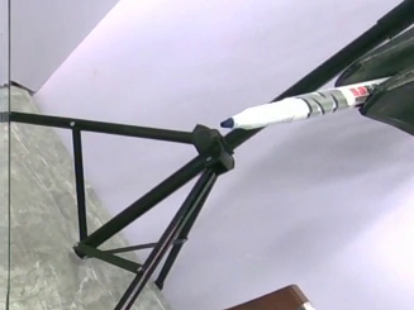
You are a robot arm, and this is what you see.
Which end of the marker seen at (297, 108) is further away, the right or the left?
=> The right end
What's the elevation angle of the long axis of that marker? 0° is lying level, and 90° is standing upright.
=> 38°
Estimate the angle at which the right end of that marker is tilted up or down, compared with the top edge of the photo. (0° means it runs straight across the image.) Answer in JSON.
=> {"direction": "up", "degrees": 12}
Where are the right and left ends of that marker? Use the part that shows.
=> (386, 88) and (220, 124)
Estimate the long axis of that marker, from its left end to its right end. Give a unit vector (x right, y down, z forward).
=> x=0.78, y=-0.15, z=0.61
